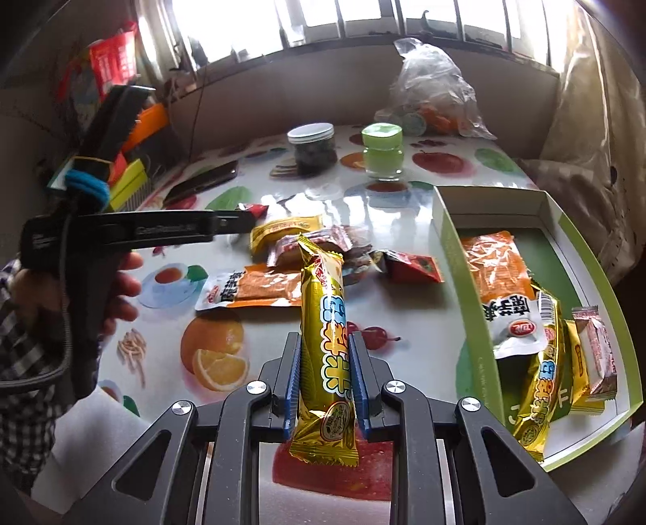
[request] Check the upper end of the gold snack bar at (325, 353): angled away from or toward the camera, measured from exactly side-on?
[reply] away from the camera
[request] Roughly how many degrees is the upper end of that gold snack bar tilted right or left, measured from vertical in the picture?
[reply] left by 1°
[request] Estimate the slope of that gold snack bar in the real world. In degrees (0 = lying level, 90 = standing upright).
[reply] 0°
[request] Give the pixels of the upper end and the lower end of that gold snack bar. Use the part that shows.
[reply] (323, 236) and (326, 469)
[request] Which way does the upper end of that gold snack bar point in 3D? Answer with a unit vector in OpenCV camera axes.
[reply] x=-0.01, y=-0.73, z=0.68
